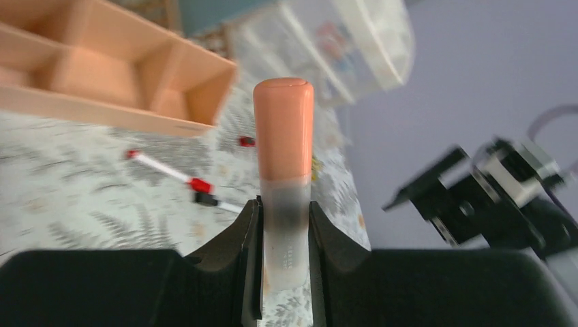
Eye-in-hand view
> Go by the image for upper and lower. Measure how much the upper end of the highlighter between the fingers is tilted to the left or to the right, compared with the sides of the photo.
0 deg.
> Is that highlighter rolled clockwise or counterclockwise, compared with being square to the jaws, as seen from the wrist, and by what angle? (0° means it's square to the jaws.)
0 deg.
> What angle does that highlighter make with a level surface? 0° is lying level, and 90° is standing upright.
27 deg.
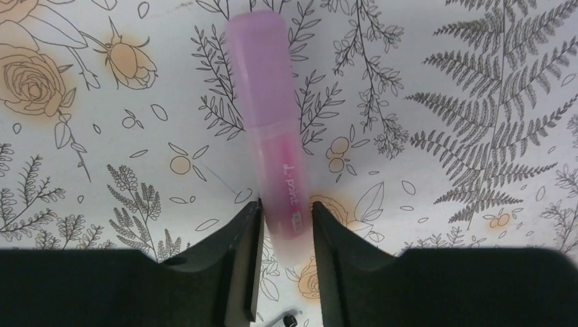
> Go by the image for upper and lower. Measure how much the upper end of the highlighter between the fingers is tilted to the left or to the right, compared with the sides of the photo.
11 deg to the left.
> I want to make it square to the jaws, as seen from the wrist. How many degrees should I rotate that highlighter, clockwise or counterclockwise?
Turn it 11 deg clockwise.
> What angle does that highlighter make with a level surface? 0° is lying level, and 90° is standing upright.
1 deg.
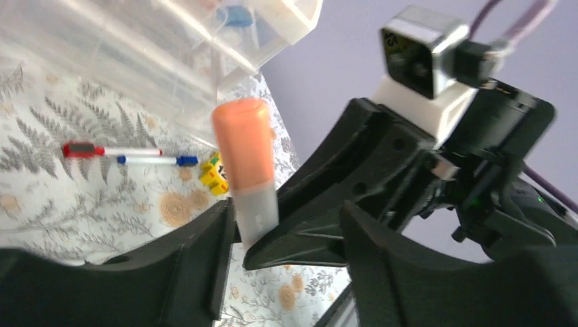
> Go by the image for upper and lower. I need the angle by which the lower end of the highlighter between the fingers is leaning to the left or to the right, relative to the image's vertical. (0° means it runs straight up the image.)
9 deg to the right.
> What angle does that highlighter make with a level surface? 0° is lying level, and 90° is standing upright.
36 deg.
